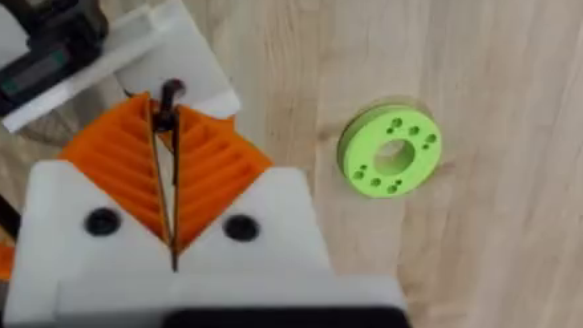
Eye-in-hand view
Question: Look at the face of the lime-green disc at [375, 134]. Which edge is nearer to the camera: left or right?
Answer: the left edge

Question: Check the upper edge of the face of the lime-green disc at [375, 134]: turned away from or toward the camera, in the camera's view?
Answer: toward the camera

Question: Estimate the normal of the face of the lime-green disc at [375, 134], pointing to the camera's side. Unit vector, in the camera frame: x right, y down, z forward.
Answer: [0.30, 0.50, -0.81]

